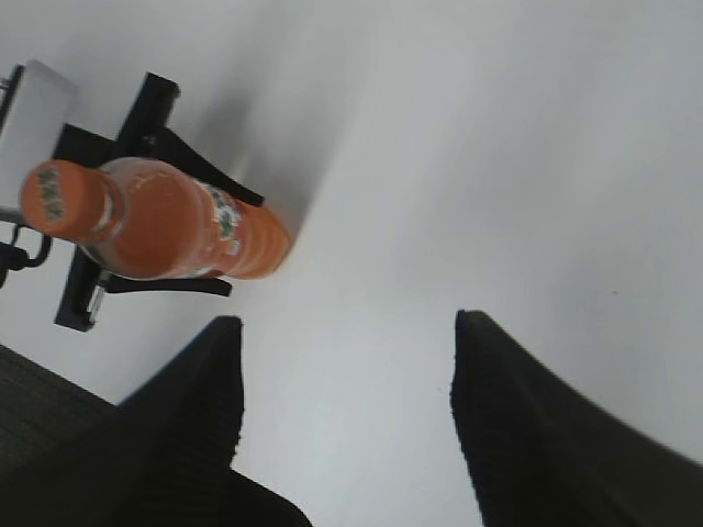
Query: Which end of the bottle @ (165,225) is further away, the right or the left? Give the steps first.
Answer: Ends: right (288,251); left (21,193)
Axis, left to right (right, down, forward): (0.30, 0.07, 0.95)
Result: right
